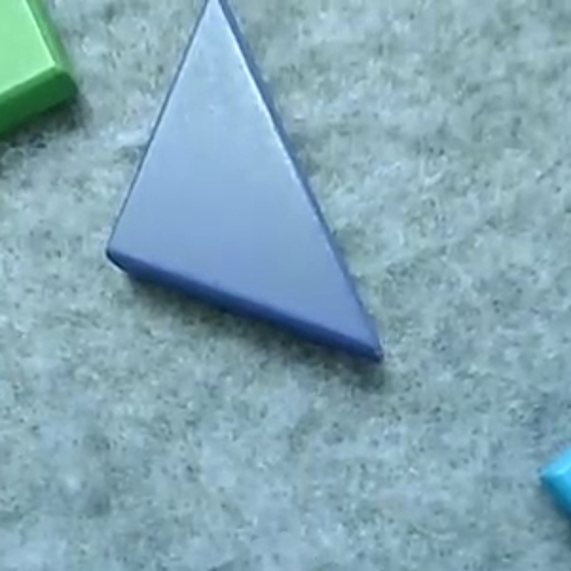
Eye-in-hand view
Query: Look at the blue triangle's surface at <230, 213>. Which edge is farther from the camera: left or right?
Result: left
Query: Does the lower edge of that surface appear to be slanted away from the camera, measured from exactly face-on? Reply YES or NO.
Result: NO
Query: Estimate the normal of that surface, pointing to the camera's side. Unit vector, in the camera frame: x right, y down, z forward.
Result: [-0.15, -0.29, -0.95]
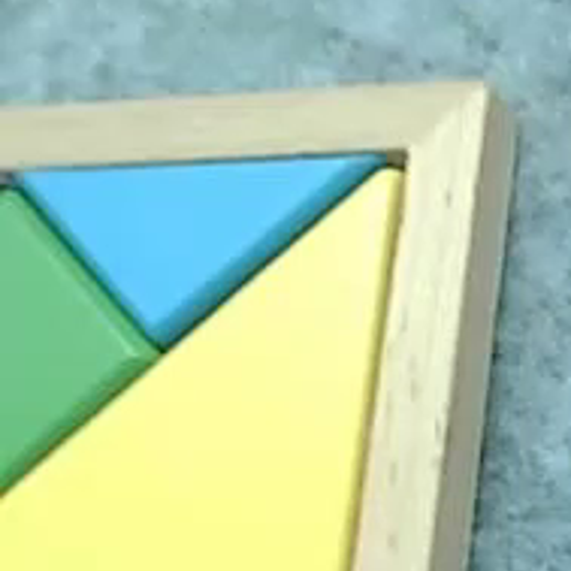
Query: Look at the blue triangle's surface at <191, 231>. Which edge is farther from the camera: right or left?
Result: left
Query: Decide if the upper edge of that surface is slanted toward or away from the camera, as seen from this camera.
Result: away
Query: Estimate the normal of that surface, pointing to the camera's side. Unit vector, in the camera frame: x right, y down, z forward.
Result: [-0.49, -0.47, -0.73]
